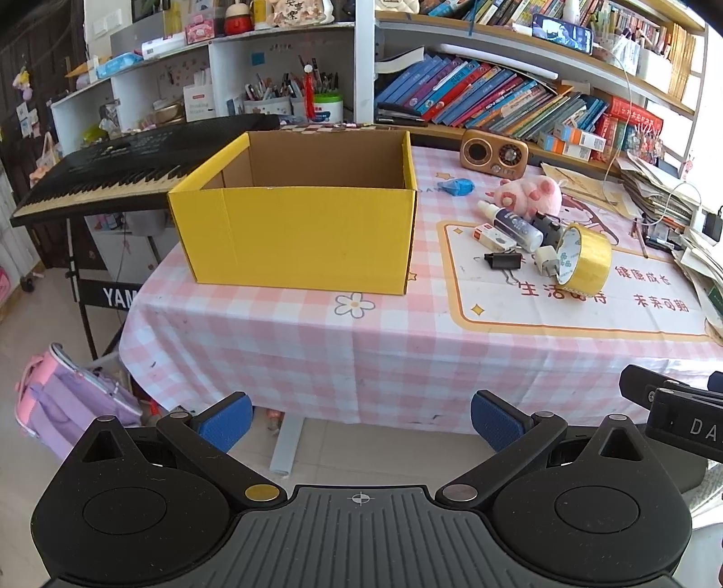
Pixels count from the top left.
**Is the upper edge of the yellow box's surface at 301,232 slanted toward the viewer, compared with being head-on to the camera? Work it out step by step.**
Normal (right, down, forward): (-0.09, 0.67, -0.73)
Result: yes

